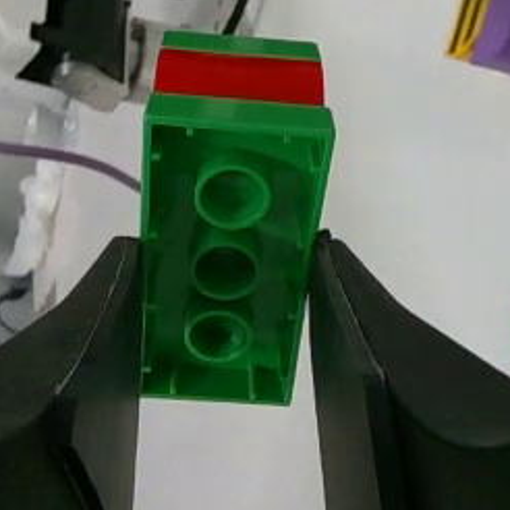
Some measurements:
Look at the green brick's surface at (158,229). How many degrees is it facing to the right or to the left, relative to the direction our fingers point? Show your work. Normal (right, down, forward): (0.02, 0.58, -0.81)
Fingers: (-0.02, -0.84, 0.54)
Result: 0 degrees
